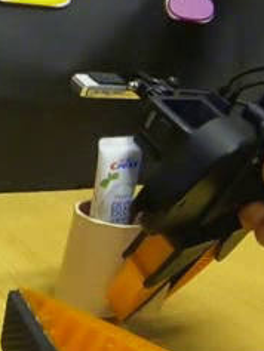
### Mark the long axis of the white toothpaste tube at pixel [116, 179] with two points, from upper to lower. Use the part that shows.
[122, 136] and [109, 222]

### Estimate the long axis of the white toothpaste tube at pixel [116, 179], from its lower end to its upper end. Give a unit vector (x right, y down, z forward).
x=0.11, y=-0.98, z=-0.17

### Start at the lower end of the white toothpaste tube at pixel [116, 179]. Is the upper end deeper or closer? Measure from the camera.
Closer.

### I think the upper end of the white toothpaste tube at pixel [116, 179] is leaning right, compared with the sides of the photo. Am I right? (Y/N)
Y

